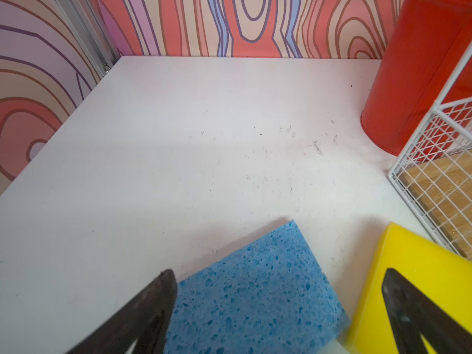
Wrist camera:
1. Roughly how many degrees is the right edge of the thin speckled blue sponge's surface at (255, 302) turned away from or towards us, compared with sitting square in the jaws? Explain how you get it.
Normal (right, down, forward): x=-0.13, y=-0.57, z=-0.81
Line between the fingertips: x=0.98, y=0.00, z=-0.19
Result: Away by 1 degree
